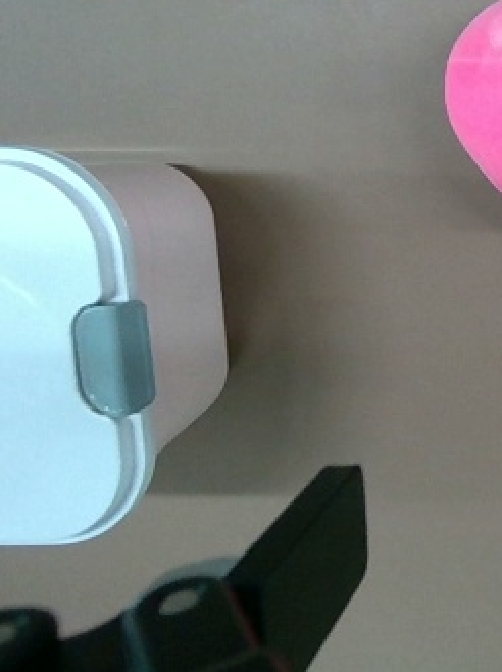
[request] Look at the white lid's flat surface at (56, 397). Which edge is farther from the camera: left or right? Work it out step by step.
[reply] Normal (right, down, forward): x=-0.44, y=0.26, z=-0.86
Result: The left edge.
